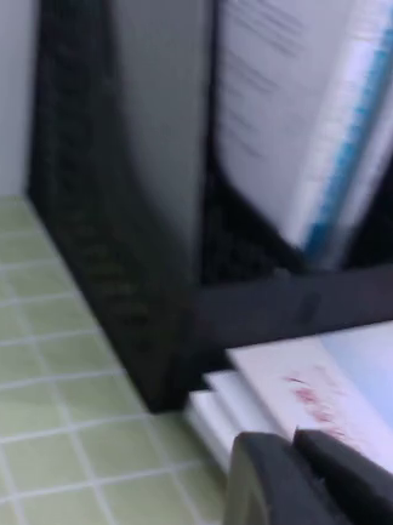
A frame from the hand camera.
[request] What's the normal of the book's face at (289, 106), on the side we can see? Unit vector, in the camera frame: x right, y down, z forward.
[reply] [-0.84, 0.15, -0.52]
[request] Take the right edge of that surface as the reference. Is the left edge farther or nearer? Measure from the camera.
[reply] Farther
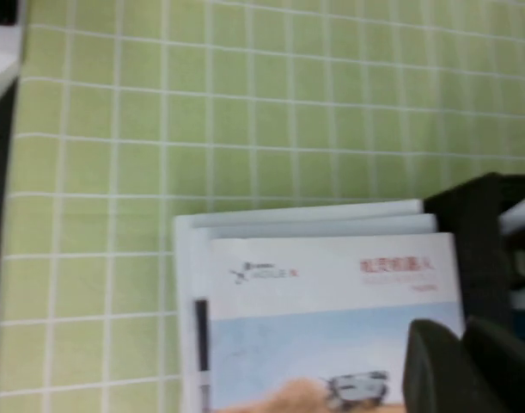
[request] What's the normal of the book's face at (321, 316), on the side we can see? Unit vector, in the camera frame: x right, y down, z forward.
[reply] [0.32, -0.28, -0.91]
